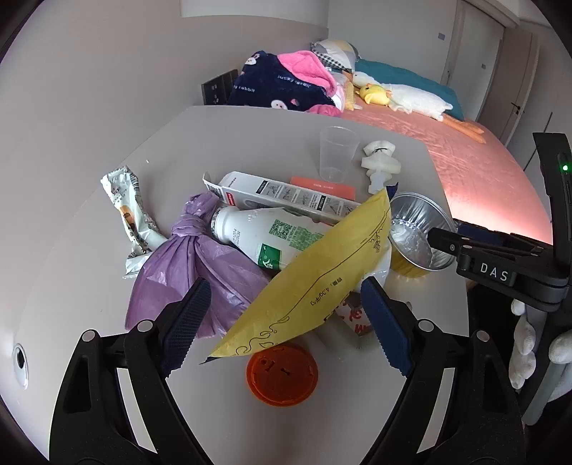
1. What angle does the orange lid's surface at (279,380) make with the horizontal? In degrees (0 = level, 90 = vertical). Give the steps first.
Normal (right, down, forward): [0.03, -0.58, -0.82]
Up: [0.02, -0.59, -0.81]
Result: 1°.
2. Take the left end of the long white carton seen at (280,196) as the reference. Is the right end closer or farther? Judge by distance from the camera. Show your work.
Ends: right (357,214); left (202,180)
Axis, left to right (right, down, forward): [0.95, 0.24, -0.19]
Result: Closer.
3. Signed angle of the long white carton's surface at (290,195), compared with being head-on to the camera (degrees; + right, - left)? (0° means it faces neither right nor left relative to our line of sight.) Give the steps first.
Normal (right, down, forward): [0.01, -0.56, -0.83]
Result: 2
